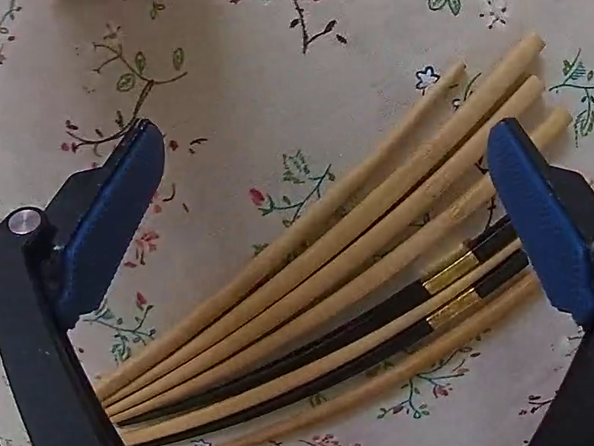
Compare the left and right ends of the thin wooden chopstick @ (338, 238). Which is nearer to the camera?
Right
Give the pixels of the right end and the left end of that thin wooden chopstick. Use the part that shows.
(539, 38) and (111, 398)
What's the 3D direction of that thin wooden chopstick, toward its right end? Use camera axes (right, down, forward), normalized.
[0.71, -0.64, -0.30]
